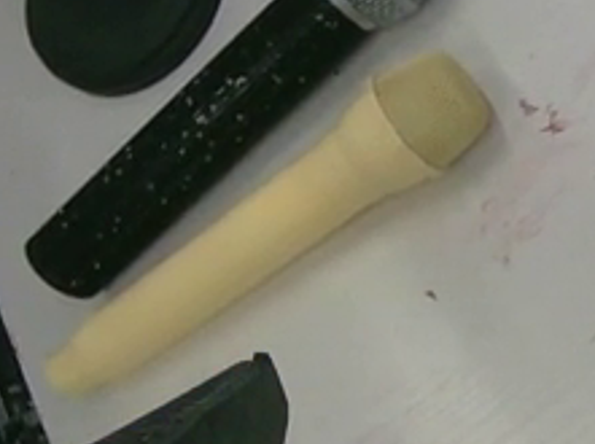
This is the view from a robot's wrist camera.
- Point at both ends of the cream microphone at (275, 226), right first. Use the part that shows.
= (474, 81) and (55, 386)
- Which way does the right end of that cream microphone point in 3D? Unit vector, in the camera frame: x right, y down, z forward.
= (0.71, -0.54, -0.45)
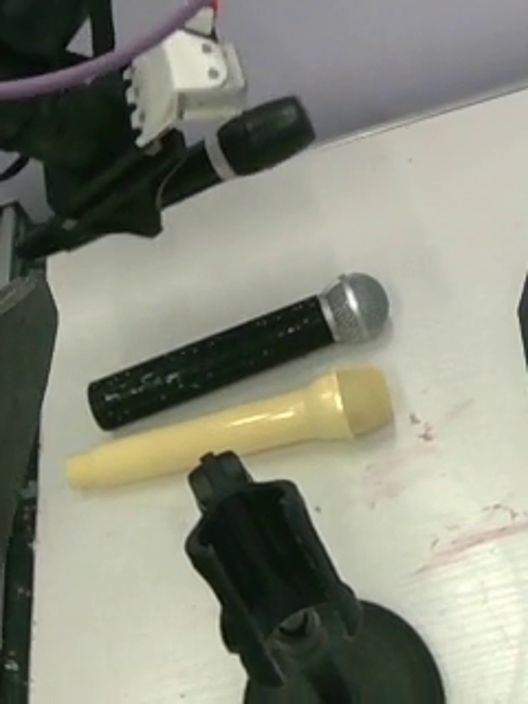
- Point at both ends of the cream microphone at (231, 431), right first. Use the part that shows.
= (388, 392) and (66, 473)
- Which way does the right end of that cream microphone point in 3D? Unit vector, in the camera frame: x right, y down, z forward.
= (0.94, -0.24, -0.24)
